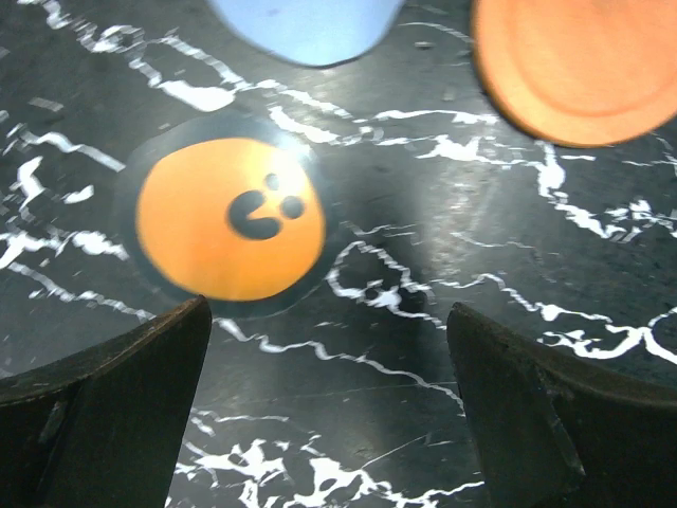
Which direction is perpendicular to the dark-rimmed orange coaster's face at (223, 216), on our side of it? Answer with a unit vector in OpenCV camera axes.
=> [0.01, 0.20, -0.98]
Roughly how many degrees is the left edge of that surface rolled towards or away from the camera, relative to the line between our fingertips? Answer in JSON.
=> {"direction": "none", "degrees": 0}
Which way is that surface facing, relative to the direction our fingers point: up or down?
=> up
